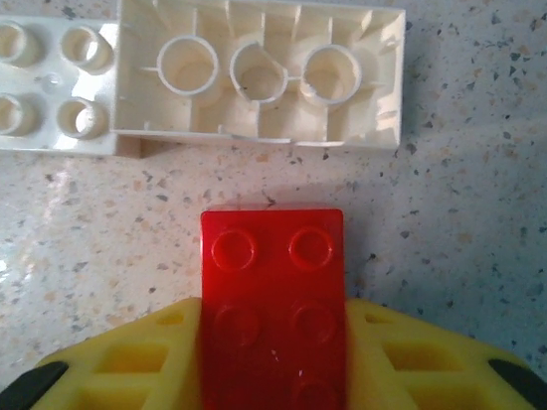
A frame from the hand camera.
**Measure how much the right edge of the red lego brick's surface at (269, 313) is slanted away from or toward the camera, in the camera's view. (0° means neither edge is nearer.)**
2° away from the camera

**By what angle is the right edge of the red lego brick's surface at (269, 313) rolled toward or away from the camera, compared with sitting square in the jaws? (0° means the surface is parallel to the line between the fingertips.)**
2° away from the camera

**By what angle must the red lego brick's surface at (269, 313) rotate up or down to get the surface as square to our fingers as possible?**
Turn it 30° down

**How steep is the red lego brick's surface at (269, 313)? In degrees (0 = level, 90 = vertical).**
3°

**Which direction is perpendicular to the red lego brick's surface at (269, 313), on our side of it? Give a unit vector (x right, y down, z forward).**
(0.04, 0.01, -1.00)

